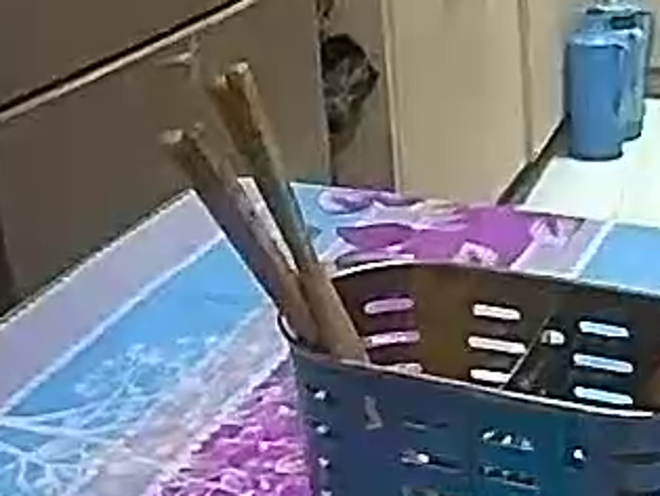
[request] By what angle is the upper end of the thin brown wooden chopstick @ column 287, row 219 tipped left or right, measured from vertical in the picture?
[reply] left by 23 deg
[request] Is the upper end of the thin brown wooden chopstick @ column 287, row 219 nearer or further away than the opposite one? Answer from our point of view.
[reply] nearer
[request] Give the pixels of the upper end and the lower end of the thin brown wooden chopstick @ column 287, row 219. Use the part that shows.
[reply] column 223, row 68 and column 352, row 369
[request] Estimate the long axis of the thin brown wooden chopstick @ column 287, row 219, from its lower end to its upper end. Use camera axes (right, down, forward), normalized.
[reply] (-0.33, -0.80, -0.51)
